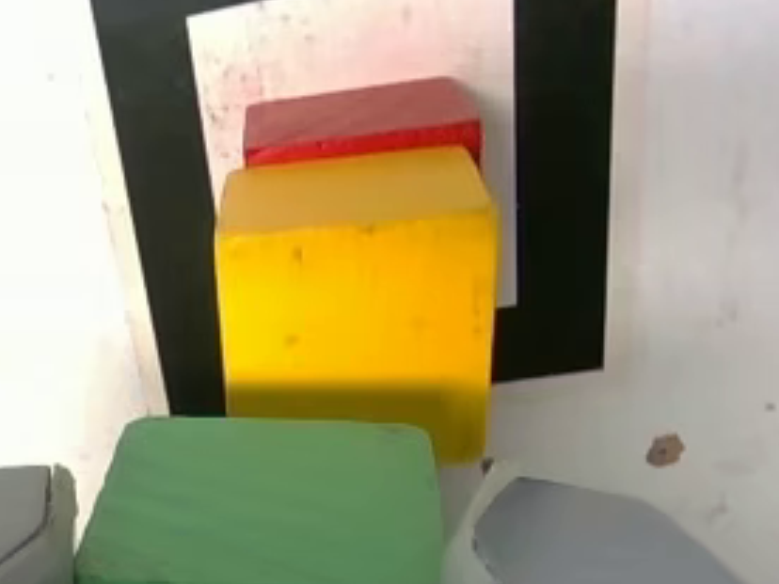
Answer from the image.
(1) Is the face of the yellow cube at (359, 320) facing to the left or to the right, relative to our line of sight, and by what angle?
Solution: Right by 2 degrees.
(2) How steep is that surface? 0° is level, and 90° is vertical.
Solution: 4 degrees.
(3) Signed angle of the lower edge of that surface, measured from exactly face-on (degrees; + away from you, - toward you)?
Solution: 18
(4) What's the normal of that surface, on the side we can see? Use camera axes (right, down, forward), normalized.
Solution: (0.06, 0.28, -0.96)
